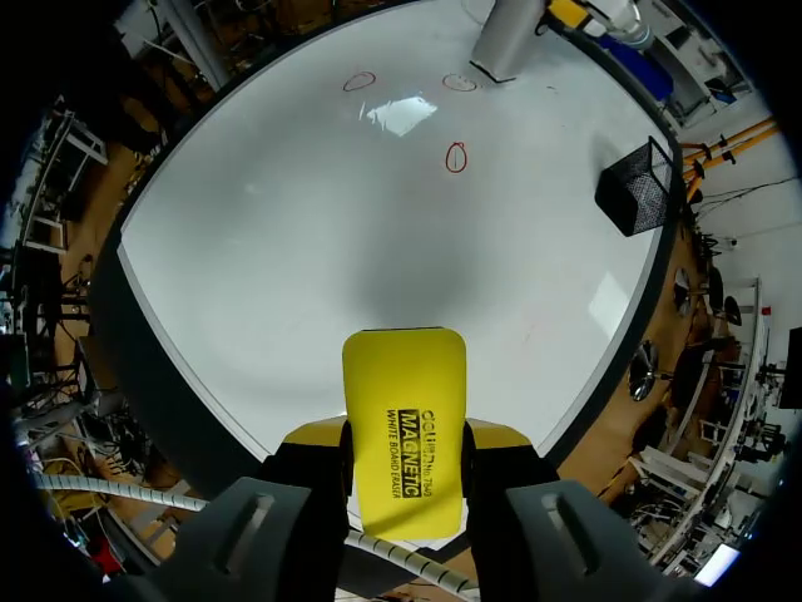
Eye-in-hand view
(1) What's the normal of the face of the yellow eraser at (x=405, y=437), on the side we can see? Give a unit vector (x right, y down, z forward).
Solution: x=-0.02, y=-0.14, z=-0.99
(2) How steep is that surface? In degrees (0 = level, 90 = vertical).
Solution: 6 degrees.
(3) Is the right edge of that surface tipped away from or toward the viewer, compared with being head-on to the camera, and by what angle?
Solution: 0 degrees.
